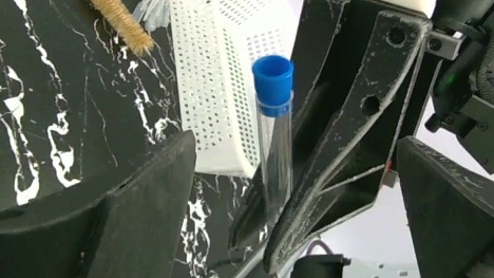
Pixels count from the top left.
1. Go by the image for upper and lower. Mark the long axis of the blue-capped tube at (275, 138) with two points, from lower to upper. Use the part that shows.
(277, 225) and (273, 55)
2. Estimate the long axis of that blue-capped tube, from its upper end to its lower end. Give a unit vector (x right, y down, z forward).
(0.07, 0.68, 0.73)
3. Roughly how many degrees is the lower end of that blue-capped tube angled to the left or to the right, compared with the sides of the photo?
to the right by 1 degree
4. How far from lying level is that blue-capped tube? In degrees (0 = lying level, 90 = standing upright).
29 degrees
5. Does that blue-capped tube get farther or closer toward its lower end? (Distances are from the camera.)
farther
